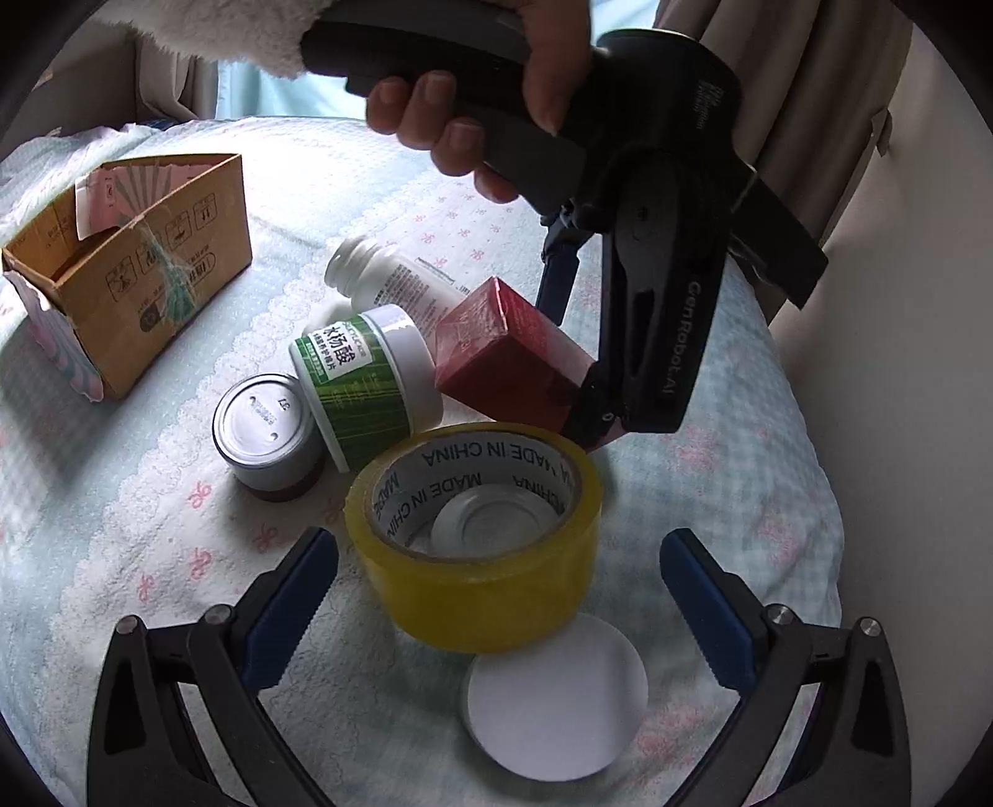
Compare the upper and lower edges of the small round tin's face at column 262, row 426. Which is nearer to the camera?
Lower.
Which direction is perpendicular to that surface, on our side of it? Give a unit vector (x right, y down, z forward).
[0.26, -0.57, -0.78]
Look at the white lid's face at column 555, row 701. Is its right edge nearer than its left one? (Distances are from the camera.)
Nope.
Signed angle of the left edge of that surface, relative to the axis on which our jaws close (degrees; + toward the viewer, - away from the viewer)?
10
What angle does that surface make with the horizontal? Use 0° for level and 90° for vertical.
4 degrees.
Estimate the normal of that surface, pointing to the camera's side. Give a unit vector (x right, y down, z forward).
[0.18, -0.67, -0.72]
